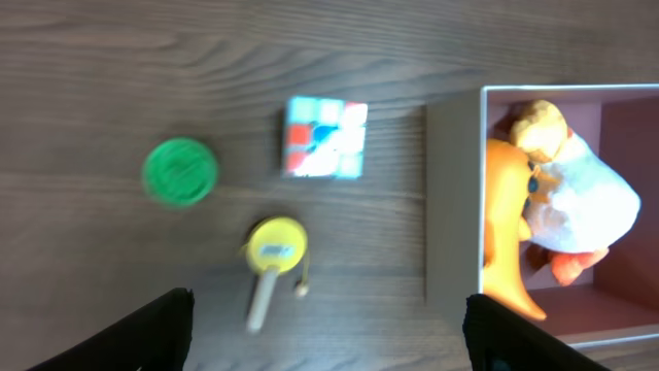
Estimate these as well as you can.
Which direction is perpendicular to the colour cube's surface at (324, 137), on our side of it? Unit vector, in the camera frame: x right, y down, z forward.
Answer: x=0.15, y=0.08, z=-0.99
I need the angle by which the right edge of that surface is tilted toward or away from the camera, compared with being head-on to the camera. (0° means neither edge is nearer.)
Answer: away by 8 degrees
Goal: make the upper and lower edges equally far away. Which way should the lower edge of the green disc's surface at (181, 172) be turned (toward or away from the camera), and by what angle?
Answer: turn it toward the camera by 5 degrees
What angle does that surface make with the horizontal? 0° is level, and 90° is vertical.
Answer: 3 degrees
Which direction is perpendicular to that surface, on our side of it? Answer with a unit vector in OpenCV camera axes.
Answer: x=0.18, y=0.13, z=-0.98
